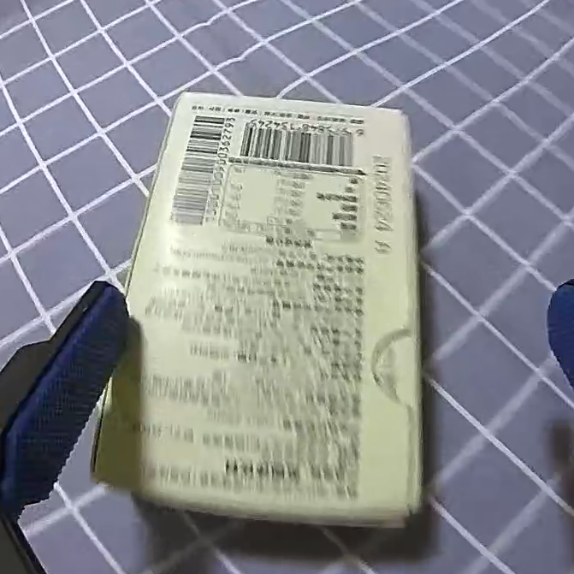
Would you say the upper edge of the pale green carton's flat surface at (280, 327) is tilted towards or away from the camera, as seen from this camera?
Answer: Away from the camera
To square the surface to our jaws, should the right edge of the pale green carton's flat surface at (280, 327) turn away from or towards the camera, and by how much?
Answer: Turn it towards the camera by 5 degrees
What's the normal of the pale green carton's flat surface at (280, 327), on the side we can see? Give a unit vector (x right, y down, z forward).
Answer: [0.03, -0.38, -0.93]
